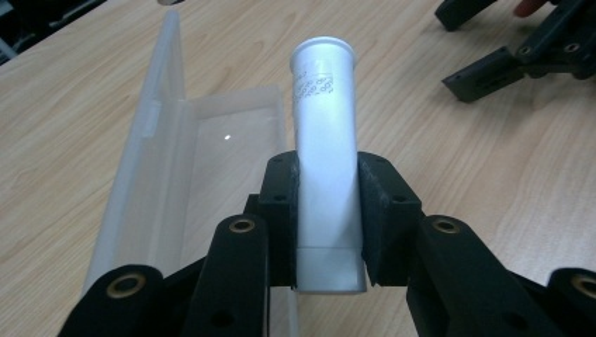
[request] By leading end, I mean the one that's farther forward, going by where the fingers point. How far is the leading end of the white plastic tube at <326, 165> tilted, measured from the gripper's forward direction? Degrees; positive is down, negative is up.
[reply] -54
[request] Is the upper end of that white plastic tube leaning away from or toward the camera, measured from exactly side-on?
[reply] away from the camera
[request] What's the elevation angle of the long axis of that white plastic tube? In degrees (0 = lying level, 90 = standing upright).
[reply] 14°
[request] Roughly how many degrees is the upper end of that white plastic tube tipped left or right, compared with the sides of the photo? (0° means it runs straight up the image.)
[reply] 1° left
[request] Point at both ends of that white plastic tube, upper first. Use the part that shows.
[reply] <323, 37> and <328, 293>
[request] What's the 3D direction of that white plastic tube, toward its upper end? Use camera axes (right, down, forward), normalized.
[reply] [0.01, -0.95, 0.32]
